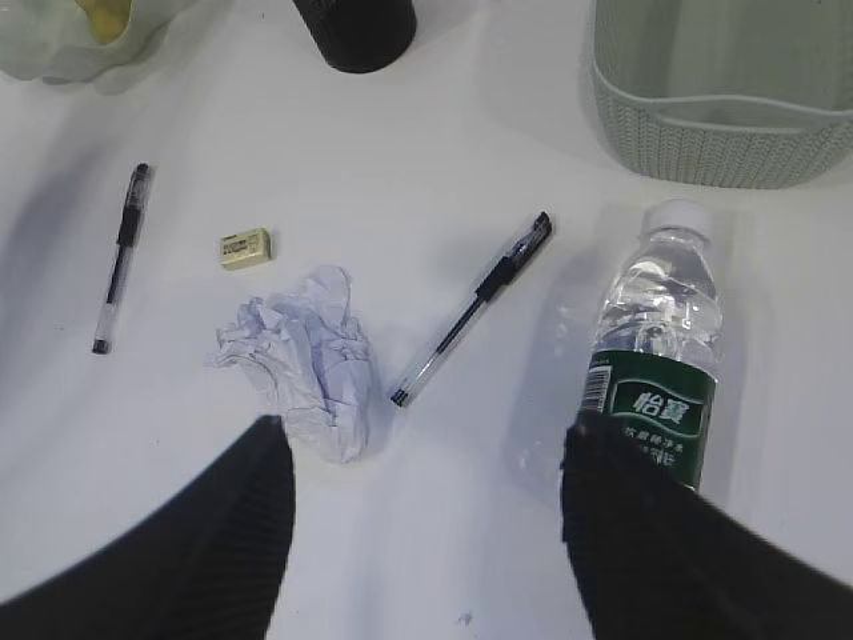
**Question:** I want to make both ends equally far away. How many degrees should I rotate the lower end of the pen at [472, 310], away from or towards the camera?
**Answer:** Turn it 4° away from the camera.

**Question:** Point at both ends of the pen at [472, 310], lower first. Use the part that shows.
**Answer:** [395, 402] and [550, 218]

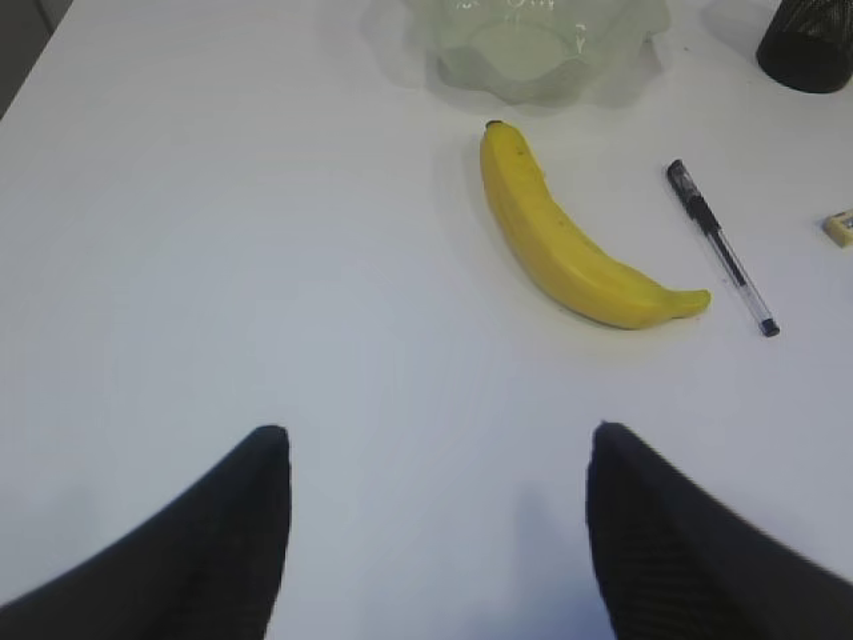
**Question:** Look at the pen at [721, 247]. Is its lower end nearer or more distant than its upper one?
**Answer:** Nearer.

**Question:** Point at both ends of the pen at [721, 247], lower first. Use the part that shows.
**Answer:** [775, 335] and [670, 164]

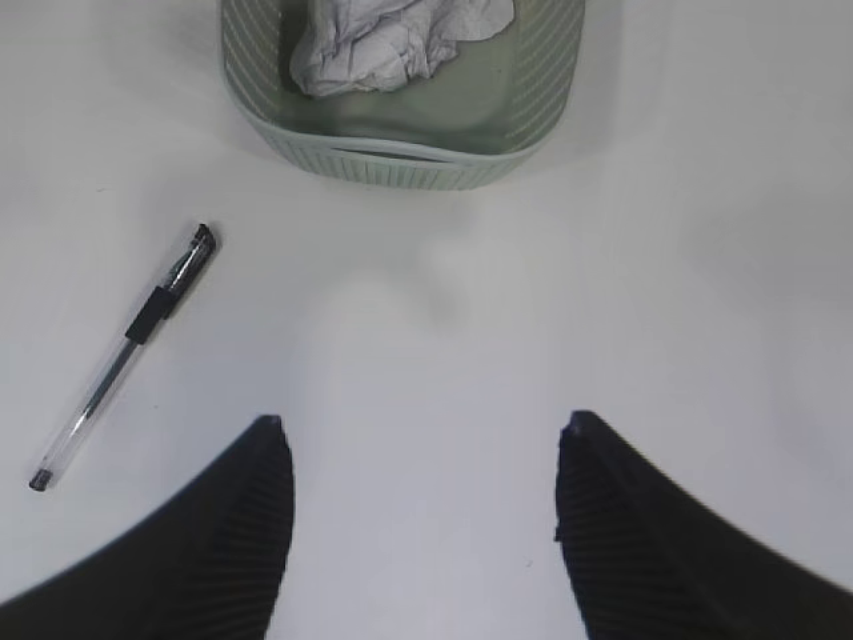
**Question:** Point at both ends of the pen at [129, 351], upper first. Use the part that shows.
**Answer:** [213, 230] and [33, 489]

